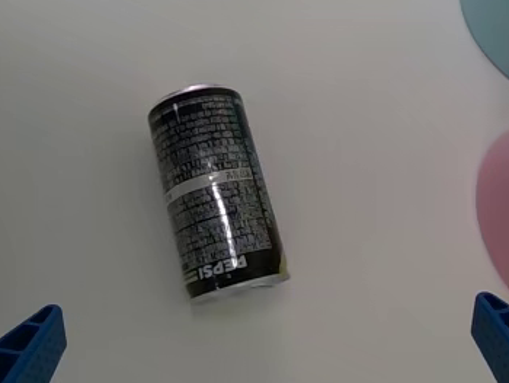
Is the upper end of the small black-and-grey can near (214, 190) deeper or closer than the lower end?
deeper
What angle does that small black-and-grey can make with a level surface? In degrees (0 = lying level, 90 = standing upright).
2 deg
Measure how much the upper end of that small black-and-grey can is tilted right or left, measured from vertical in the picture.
left by 14 deg
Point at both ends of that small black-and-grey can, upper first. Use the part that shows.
(188, 89) and (240, 293)
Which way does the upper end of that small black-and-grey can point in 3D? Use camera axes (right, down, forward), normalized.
(-0.26, -0.93, 0.26)
